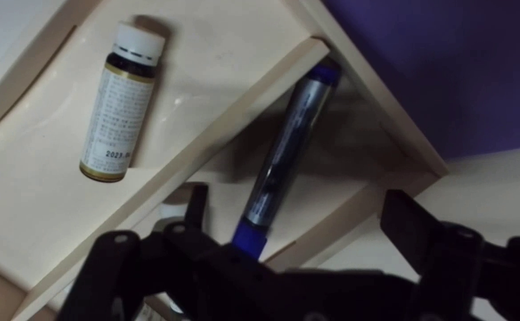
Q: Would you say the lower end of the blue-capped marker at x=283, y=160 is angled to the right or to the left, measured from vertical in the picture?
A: left
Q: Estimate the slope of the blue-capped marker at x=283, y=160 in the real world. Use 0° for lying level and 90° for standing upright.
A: 0 degrees
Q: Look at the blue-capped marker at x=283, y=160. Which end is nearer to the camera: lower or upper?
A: upper
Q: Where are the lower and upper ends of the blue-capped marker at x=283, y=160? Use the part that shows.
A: x=242, y=252 and x=325, y=63
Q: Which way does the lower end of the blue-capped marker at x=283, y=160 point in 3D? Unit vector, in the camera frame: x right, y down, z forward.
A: (-0.36, 0.88, 0.30)
